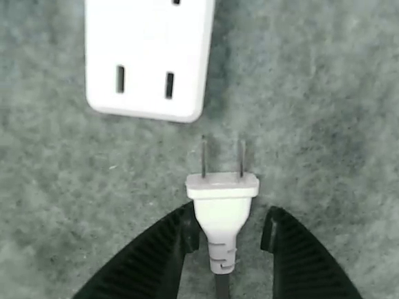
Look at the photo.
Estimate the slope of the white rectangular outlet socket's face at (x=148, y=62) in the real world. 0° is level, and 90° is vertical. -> 2 degrees.
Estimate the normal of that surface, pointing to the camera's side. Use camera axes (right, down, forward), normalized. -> x=0.03, y=0.32, z=-0.95
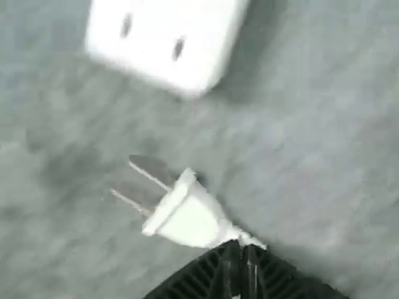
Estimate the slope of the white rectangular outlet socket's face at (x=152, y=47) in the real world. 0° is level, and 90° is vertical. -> 2 degrees.
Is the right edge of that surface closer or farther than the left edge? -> Closer.
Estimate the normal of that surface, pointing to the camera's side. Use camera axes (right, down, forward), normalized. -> x=-0.25, y=0.34, z=-0.91
